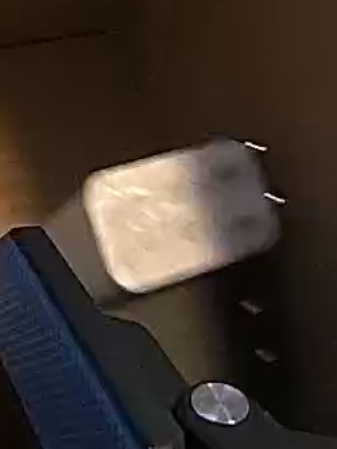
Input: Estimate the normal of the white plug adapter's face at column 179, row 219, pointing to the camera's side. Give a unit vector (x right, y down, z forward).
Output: (0.45, -0.26, -0.85)
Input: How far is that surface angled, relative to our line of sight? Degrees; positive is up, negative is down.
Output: 17
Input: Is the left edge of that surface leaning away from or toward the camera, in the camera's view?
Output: Toward the camera.
